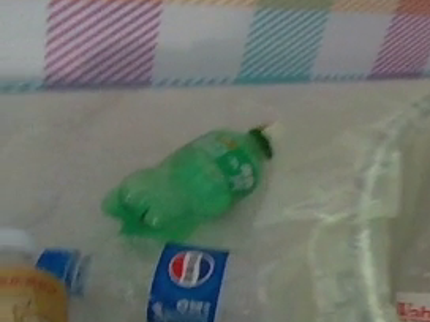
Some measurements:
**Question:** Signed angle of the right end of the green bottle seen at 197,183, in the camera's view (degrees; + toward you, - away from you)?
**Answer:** -27

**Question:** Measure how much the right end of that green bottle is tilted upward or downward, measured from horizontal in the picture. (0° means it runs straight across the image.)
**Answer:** up by 30°

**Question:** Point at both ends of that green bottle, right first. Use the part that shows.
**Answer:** 271,141 and 116,229

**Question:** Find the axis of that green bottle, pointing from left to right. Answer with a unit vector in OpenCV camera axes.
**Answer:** (0.75, -0.45, 0.48)

